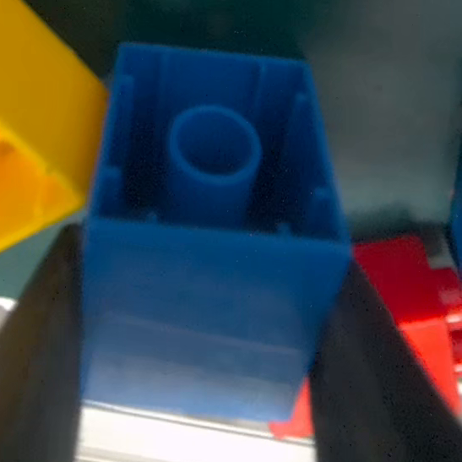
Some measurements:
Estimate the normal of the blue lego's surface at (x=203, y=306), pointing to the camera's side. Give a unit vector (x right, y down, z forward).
[0.05, 0.78, -0.63]
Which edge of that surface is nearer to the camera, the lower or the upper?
the upper edge
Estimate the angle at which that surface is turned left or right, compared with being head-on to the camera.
1 degree right
